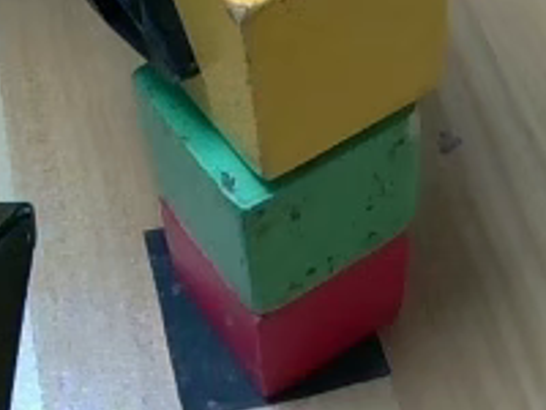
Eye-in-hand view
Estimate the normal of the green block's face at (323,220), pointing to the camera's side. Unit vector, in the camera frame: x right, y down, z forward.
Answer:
(0.54, 0.65, -0.53)
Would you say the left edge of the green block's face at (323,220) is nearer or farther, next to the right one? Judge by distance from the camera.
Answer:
nearer
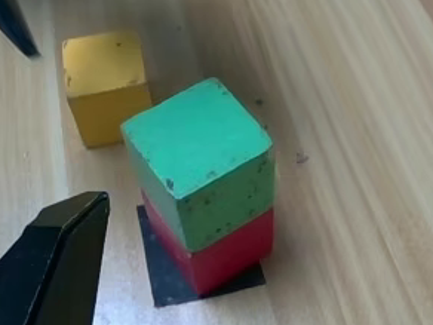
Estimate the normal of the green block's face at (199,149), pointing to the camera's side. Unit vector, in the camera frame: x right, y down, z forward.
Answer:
(-0.09, -0.63, -0.77)
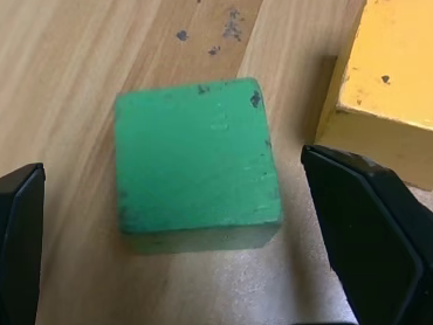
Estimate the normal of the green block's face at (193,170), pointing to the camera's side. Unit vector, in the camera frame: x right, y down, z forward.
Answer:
(0.02, -0.26, -0.97)
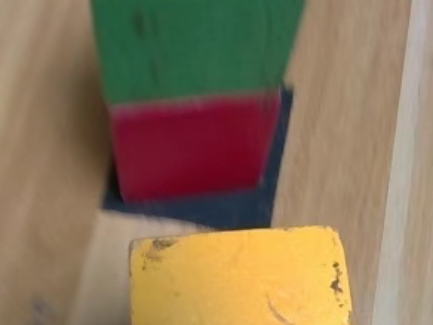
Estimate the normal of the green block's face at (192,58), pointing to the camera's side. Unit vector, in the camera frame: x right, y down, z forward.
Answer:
(0.10, 0.79, -0.61)
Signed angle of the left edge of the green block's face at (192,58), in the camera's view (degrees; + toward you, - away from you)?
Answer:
6
